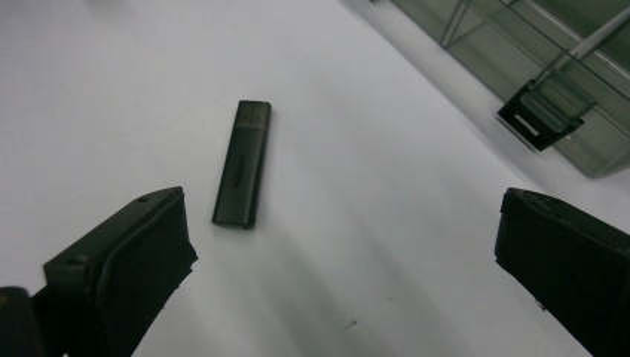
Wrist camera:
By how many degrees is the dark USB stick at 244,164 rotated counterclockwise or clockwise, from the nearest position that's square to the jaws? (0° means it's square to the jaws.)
8 degrees CW.
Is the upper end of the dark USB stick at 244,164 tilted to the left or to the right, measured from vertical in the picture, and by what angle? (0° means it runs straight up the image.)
11 degrees right.
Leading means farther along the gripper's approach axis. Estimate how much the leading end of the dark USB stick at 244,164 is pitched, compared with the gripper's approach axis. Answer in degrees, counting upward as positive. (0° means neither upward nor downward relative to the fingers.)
51
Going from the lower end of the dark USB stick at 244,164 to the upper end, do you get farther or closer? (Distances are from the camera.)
Farther.
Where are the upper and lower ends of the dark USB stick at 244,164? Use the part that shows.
257,100 and 231,227
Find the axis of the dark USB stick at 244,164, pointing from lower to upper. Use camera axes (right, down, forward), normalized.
x=0.10, y=-0.93, z=0.36
